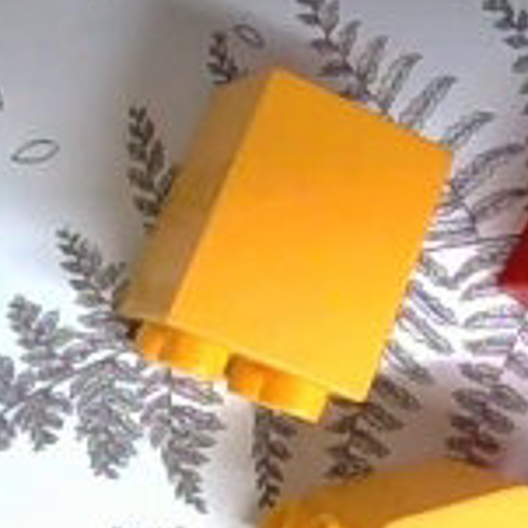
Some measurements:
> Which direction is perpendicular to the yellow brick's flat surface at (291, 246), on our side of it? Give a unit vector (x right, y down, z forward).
(0.29, 0.02, -0.96)
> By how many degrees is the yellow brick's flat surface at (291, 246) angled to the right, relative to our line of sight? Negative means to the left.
18
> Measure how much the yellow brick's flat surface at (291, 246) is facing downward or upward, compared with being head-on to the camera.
down by 1°
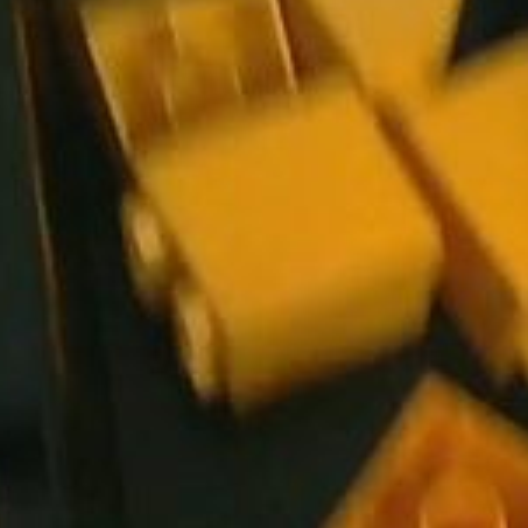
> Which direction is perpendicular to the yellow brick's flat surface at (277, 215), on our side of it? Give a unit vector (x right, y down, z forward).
(0.03, -0.44, -0.90)
